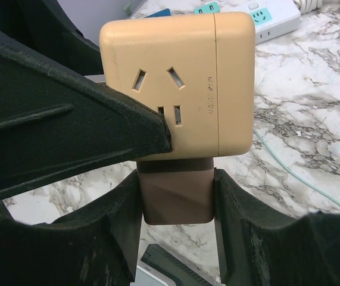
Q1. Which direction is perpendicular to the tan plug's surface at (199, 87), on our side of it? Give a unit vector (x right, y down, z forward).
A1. (-0.09, 0.29, -0.95)

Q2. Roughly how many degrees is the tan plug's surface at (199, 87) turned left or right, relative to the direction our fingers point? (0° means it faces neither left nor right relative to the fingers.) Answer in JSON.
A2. {"direction": "none", "degrees": 0}

